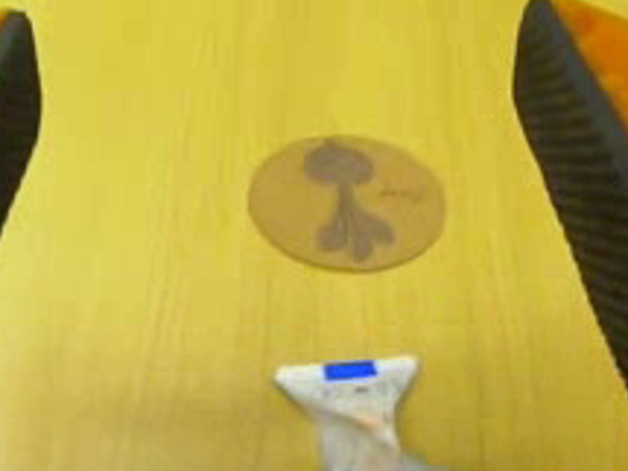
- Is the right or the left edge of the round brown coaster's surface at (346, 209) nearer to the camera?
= Left.
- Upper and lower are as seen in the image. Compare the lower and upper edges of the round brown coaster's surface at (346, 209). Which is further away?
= Upper.
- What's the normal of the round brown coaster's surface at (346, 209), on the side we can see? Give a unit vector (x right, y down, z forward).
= (0.19, -0.45, -0.87)
